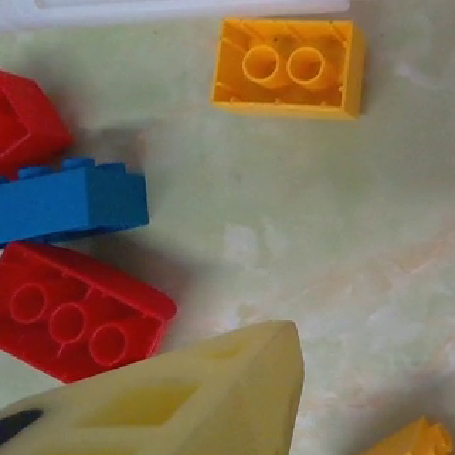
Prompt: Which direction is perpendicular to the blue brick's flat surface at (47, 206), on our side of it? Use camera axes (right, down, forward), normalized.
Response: (-0.44, 0.02, -0.90)

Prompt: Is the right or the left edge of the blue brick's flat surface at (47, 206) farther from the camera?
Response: the left edge

